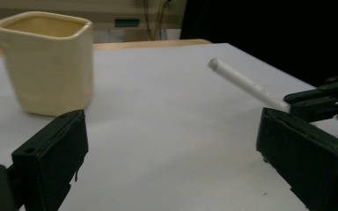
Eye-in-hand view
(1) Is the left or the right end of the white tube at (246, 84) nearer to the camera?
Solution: Left.
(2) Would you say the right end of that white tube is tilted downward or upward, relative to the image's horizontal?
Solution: Down.
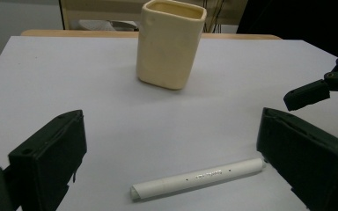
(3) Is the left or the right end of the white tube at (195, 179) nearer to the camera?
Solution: Left.
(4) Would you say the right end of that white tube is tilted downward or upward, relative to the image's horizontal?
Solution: Up.
